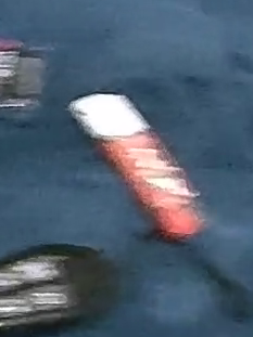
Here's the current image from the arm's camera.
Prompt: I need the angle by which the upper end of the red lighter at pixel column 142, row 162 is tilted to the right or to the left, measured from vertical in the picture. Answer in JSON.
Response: {"direction": "left", "degrees": 36}

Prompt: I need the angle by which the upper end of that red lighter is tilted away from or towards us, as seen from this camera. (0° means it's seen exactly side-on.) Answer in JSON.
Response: {"direction": "away", "degrees": 21}

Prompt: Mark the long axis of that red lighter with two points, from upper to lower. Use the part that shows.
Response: column 87, row 91 and column 194, row 236

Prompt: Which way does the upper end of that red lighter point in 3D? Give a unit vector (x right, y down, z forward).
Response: x=-0.55, y=-0.76, z=0.36

